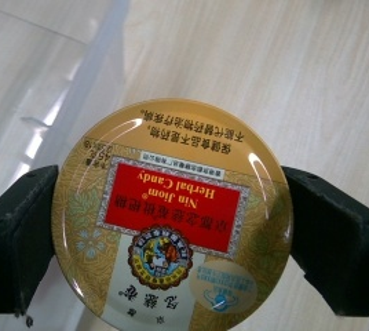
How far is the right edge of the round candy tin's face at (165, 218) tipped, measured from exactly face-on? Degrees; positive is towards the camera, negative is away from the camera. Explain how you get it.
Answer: Normal (right, down, forward): [0.12, -0.08, -0.99]
Result: -4
